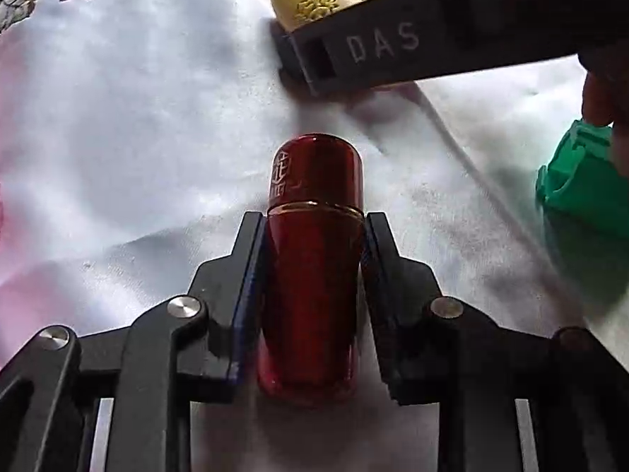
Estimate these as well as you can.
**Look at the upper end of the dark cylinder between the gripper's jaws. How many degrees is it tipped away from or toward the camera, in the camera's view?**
11° away from the camera

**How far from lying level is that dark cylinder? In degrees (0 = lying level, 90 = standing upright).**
9°

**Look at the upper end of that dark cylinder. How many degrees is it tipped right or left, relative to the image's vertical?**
4° right

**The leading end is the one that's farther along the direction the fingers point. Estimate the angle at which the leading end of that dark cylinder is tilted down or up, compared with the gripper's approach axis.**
44° up

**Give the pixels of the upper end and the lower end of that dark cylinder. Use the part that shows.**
(322, 134) and (303, 404)

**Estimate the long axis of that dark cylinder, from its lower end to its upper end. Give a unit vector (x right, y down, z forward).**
[0.06, -0.97, 0.25]

